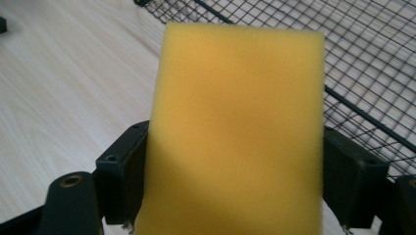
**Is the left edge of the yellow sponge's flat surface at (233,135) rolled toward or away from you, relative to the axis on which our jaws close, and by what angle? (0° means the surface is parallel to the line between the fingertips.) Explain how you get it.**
Normal (right, down, forward): [-0.04, -0.11, -0.99]
Line between the fingertips: [1.00, 0.01, 0.01]
Result: 3° away from me.

